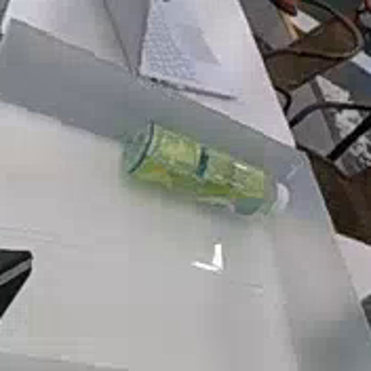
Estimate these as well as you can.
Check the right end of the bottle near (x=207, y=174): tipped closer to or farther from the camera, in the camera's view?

Farther from the camera.

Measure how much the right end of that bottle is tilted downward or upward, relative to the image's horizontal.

21° downward.

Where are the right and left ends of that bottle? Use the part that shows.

(x=286, y=205) and (x=127, y=143)

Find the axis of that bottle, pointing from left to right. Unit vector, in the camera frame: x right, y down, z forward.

x=0.82, y=0.31, z=0.48

